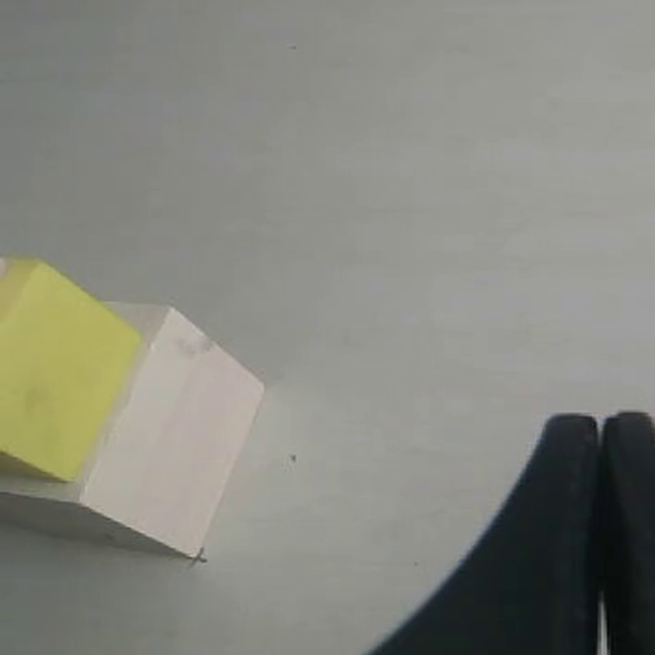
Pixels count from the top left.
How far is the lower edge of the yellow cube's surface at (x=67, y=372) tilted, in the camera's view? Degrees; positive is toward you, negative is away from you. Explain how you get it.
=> Normal (right, down, forward): (0.84, 0.05, -0.54)
Result: -7
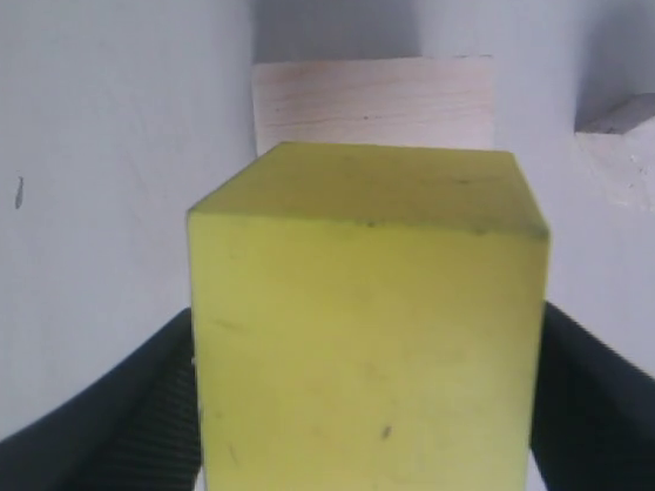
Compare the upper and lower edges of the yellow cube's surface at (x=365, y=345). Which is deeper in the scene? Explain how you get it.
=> Normal (right, down, forward): (-0.16, 0.38, -0.91)
Result: the lower edge
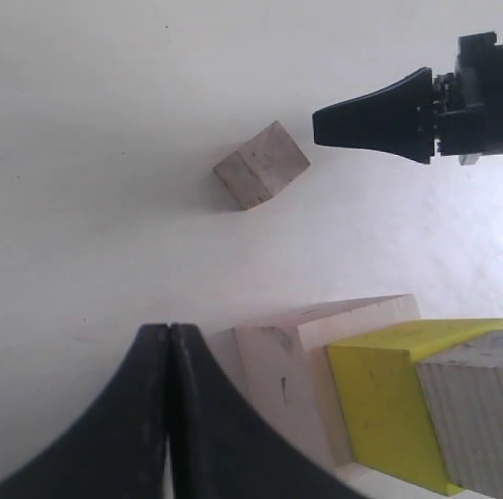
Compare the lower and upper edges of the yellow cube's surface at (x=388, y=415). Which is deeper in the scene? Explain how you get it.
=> Normal (right, down, forward): (-0.87, 0.17, -0.47)
Result: the lower edge
